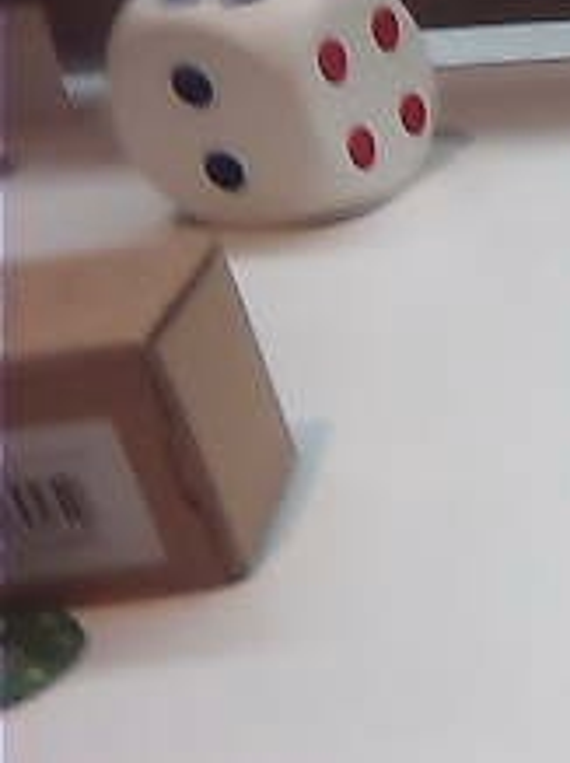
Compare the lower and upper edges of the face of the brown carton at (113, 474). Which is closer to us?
Upper
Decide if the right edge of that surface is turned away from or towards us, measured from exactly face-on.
Towards
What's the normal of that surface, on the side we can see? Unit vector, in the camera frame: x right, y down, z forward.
x=-0.21, y=0.43, z=-0.88
